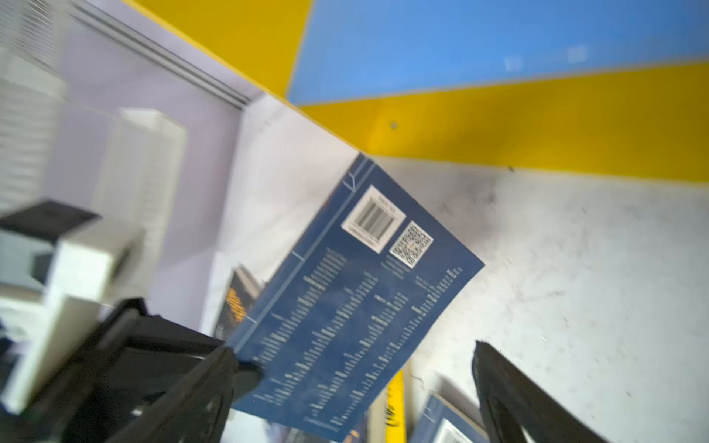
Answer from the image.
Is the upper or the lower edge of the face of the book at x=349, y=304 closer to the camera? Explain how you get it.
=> Normal (right, down, forward): x=0.19, y=0.30, z=-0.93
Result: upper
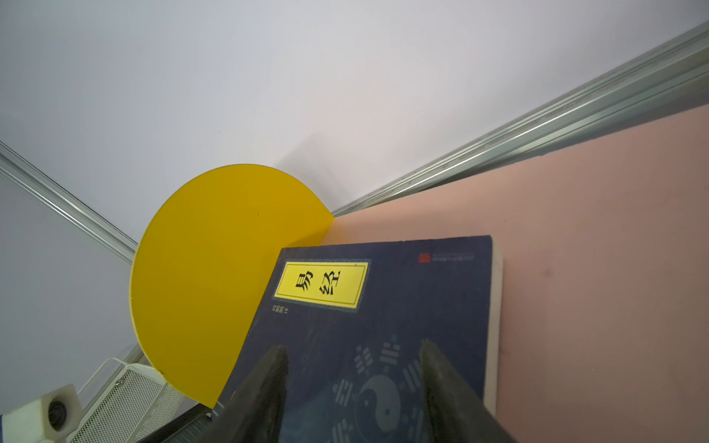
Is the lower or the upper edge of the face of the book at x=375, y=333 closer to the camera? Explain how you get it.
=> Normal (right, down, forward): x=-0.59, y=-0.53, z=-0.61
Result: lower
